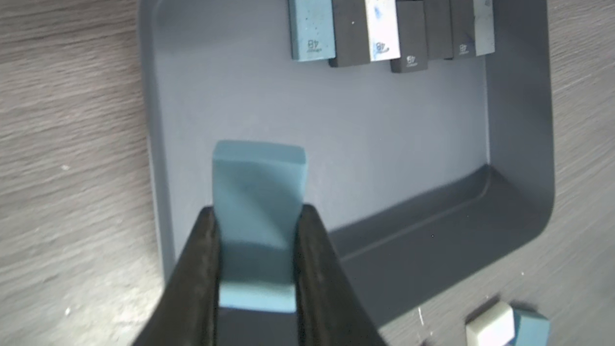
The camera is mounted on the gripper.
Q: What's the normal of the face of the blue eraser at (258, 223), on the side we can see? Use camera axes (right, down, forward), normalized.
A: x=0.13, y=0.55, z=-0.82
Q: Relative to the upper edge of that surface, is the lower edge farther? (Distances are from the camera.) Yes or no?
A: yes
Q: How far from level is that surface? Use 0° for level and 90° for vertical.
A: 27°
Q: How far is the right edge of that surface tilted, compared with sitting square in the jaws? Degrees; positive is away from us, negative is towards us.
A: -1
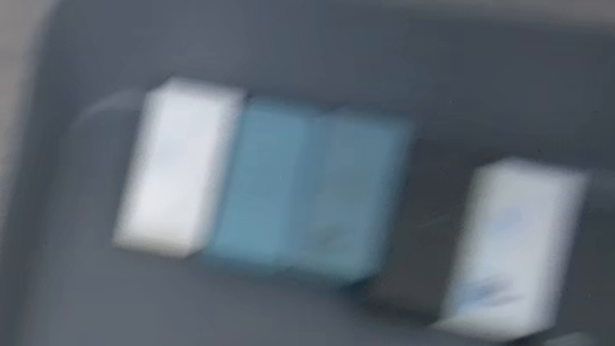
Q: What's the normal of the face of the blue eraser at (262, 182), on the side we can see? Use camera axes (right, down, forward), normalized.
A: x=0.29, y=-0.44, z=-0.85
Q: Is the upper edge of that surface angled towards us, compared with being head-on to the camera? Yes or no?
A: no
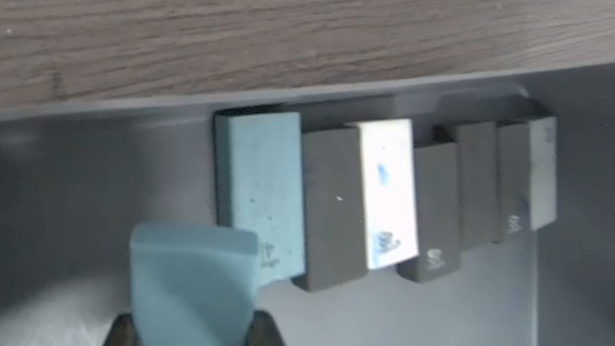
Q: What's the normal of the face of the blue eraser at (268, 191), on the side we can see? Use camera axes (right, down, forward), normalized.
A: x=0.67, y=0.14, z=-0.73
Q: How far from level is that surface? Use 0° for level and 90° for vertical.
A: 2°
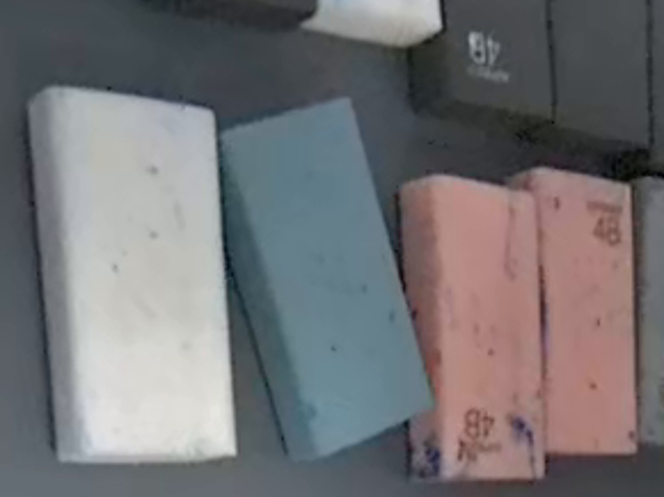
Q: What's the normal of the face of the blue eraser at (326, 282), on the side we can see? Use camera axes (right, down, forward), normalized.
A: x=0.60, y=-0.19, z=-0.78
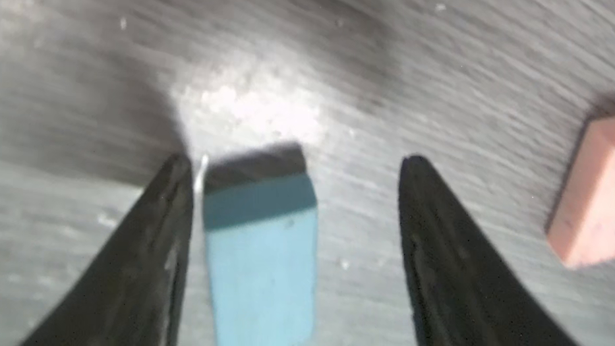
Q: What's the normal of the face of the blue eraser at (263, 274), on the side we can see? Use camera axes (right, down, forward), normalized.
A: x=0.27, y=0.69, z=-0.68
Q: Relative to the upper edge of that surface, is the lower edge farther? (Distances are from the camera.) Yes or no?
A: yes
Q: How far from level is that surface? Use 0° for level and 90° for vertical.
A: 3°
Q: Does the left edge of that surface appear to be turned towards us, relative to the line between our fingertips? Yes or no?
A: yes
